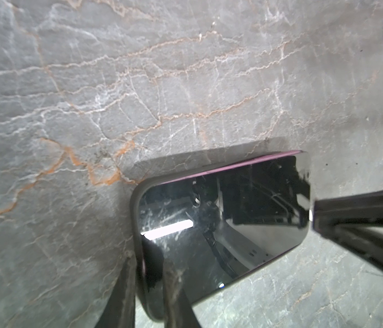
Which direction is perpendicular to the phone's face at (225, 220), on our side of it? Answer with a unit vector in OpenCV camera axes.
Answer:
x=0.59, y=0.08, z=-0.80
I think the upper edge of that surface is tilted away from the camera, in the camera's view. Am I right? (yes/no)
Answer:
No.
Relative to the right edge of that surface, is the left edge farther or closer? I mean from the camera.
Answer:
Closer.
